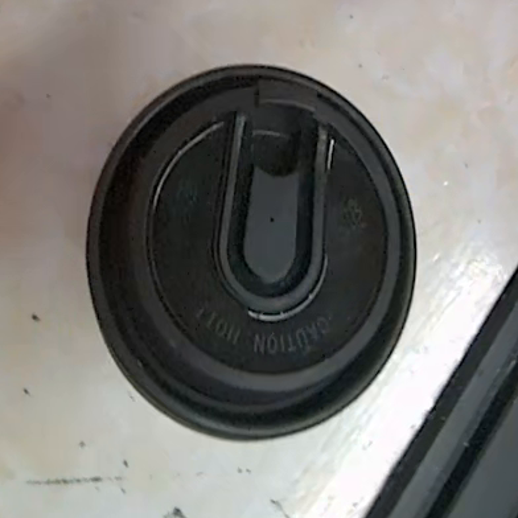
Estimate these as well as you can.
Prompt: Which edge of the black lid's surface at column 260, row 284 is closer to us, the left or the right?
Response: left

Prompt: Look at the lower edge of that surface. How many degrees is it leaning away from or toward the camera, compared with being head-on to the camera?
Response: 3° toward

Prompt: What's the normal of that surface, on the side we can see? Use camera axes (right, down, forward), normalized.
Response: [0.23, -0.08, -0.97]

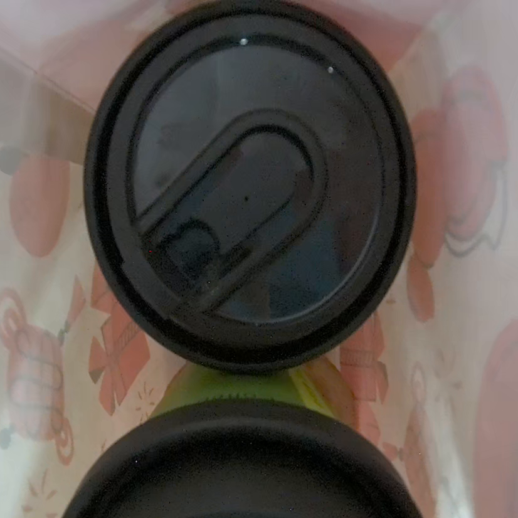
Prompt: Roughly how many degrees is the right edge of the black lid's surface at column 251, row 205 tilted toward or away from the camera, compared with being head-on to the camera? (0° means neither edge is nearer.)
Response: 1° toward

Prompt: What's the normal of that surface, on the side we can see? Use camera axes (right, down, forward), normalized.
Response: [0.00, 0.04, -1.00]

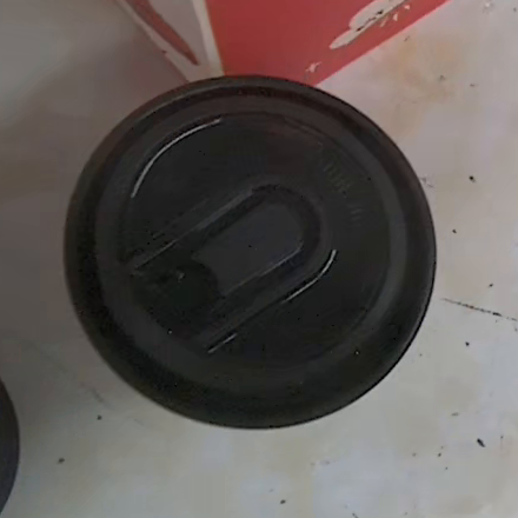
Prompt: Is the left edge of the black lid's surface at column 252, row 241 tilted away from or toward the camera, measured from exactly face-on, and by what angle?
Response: 3° away

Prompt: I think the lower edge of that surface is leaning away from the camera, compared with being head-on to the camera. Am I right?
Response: no

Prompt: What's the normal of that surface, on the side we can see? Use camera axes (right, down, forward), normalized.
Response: [-0.04, -0.21, -0.98]

